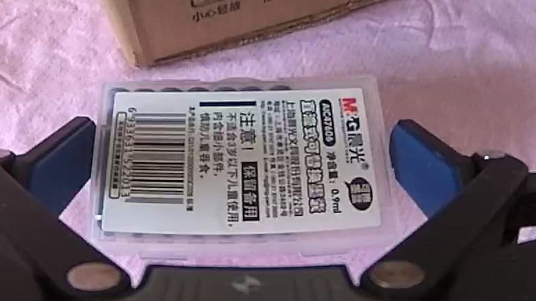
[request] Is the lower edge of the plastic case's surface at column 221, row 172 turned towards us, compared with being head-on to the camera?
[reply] Yep.
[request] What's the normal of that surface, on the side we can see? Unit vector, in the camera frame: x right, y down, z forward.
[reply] (0.03, -0.31, -0.95)
